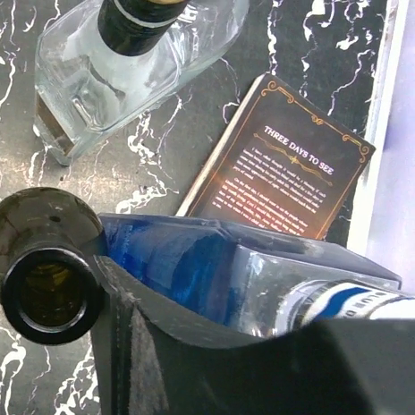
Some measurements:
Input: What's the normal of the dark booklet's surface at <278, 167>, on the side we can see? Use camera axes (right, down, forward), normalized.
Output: (0.46, 0.02, -0.89)
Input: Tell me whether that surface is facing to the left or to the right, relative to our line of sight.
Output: to the right
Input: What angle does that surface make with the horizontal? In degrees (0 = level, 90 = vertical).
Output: 2°
